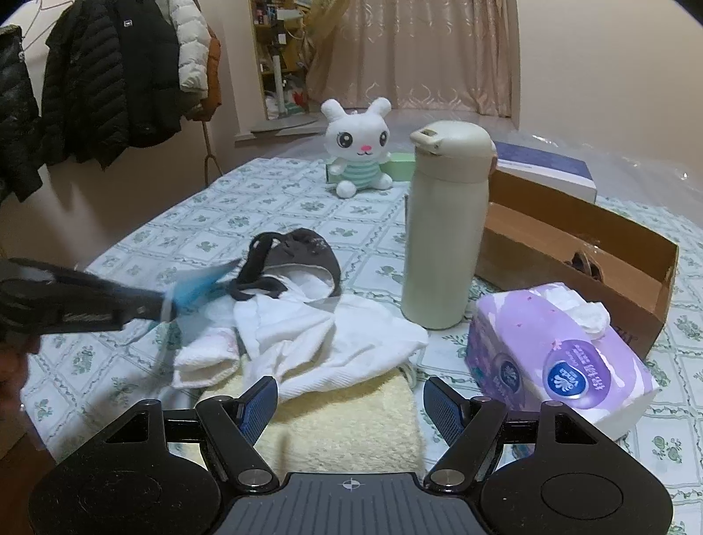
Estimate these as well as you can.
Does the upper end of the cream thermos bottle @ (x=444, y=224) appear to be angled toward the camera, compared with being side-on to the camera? Yes.
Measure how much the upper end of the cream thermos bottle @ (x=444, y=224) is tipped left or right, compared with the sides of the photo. 6° right.
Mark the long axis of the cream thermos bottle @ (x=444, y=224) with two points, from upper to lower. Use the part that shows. (x=452, y=120) and (x=429, y=328)
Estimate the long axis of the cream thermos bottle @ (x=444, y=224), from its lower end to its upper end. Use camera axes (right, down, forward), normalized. (-0.03, -0.84, -0.54)
